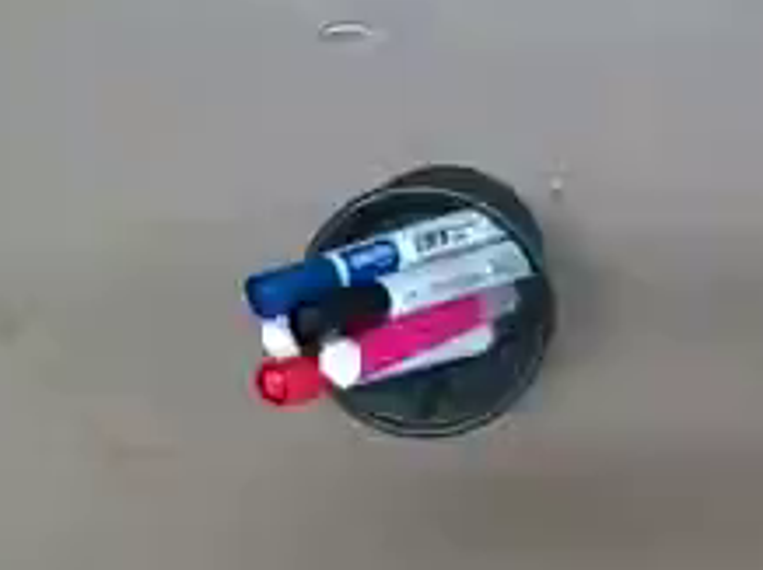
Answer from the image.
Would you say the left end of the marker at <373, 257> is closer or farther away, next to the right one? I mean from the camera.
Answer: Closer.
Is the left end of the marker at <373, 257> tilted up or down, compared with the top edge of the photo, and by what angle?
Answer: Down by 18 degrees.
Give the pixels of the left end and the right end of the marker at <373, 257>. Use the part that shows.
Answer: <247, 297> and <498, 218>
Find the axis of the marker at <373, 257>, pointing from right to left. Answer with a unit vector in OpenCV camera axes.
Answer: x=-0.72, y=0.24, z=-0.65
